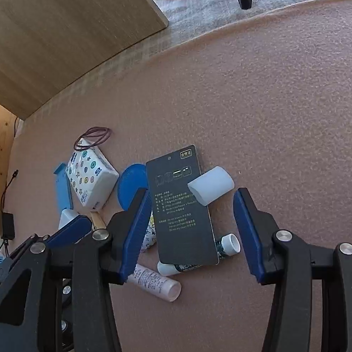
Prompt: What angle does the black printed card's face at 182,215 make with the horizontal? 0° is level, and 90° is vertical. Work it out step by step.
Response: Normal (right, down, forward): (-0.51, -0.24, -0.83)
Up: (-0.55, -0.16, -0.82)
Result: 5°

